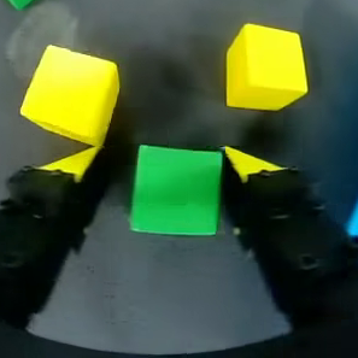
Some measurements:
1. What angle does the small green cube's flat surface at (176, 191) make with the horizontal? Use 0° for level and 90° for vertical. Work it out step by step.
Normal (right, down, forward): x=0.14, y=0.01, z=-0.99
Up: x=0.15, y=0.01, z=-0.99
Result: 0 degrees
